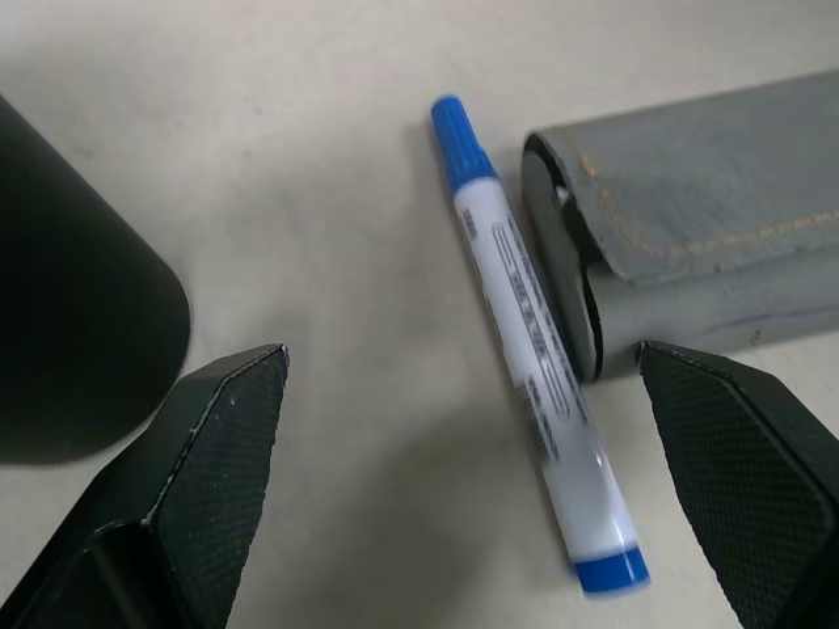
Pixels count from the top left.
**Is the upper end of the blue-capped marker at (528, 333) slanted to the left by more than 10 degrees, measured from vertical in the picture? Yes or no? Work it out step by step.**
Ends: upper (442, 97); lower (621, 590)
Result: yes

